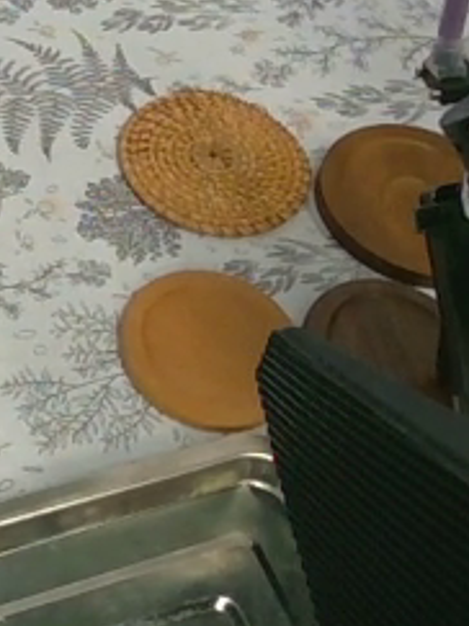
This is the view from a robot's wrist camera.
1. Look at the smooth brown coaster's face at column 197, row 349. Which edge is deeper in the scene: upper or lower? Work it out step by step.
Normal (right, down, forward): [0.25, -0.56, -0.79]
Result: Upper
